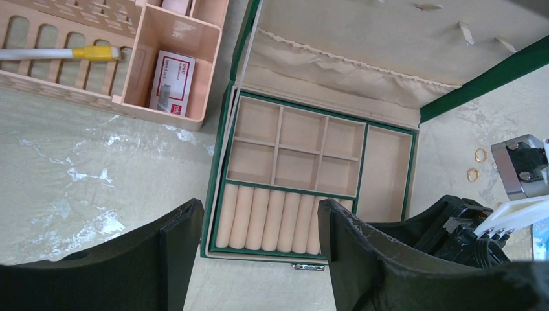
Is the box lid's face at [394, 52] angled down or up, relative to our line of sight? down
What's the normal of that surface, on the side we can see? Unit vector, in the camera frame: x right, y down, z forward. [-0.06, 0.94, -0.32]
